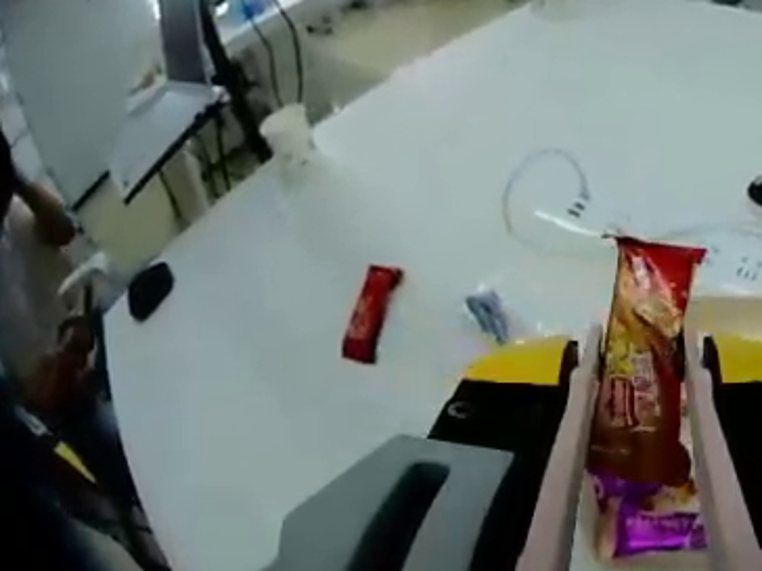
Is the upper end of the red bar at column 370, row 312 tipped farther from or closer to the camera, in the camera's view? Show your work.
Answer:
Ends: upper column 387, row 262; lower column 354, row 362
Axis, lower to upper (right, down, forward): [0.32, -0.82, 0.48]
Result: farther from the camera
